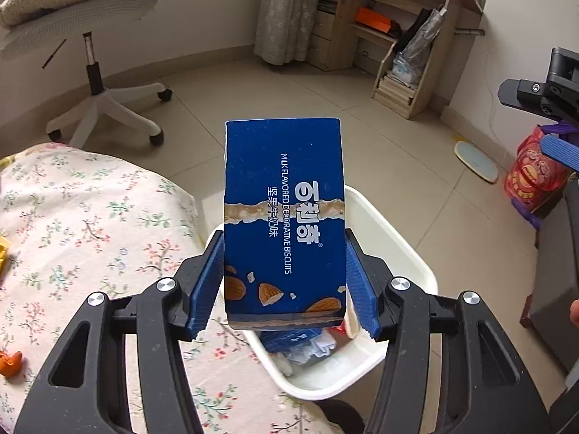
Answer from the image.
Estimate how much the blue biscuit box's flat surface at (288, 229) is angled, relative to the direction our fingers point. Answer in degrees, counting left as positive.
1
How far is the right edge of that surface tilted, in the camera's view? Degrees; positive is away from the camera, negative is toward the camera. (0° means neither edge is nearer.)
1
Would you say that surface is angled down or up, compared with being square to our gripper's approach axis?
up
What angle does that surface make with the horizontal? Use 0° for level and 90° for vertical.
36 degrees
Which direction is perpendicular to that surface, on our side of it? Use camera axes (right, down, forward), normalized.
[0.02, -0.01, -1.00]
